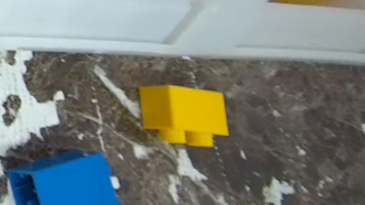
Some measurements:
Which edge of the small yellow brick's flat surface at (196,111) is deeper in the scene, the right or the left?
right
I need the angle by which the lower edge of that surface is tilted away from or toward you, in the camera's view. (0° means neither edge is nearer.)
7° toward
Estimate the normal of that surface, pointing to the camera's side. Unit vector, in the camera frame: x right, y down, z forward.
x=0.79, y=-0.08, z=-0.61
